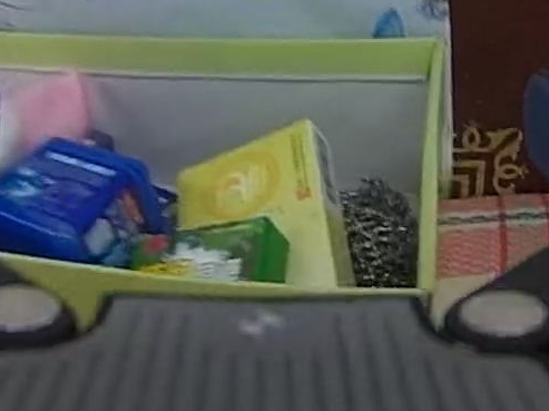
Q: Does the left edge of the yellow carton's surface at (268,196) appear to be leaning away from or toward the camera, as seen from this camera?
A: Away.
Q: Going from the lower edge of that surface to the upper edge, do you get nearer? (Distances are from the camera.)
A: No.
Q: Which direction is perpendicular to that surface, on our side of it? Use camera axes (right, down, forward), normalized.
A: [-0.45, -0.58, -0.68]
